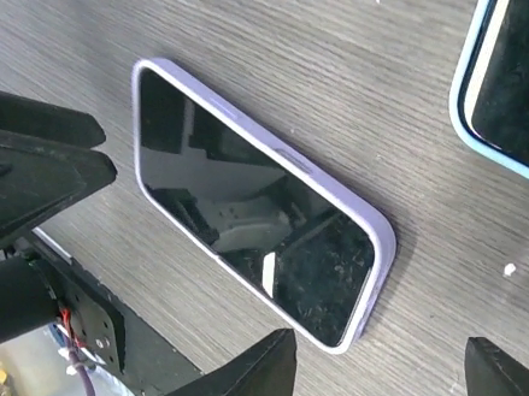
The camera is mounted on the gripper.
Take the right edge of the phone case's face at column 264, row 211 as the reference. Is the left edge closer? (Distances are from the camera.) nope
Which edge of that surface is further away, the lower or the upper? lower
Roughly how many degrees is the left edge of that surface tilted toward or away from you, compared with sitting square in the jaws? away by 34°
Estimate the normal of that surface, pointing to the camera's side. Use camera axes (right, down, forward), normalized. x=-0.73, y=0.27, z=-0.63
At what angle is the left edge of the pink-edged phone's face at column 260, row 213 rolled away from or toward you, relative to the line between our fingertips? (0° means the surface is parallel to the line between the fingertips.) away by 34°
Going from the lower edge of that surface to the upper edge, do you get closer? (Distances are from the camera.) yep
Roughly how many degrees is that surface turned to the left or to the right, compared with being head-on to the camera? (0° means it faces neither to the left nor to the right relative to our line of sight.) left by 50°
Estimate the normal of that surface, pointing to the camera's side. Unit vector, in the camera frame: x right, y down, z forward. x=-0.73, y=0.27, z=-0.63
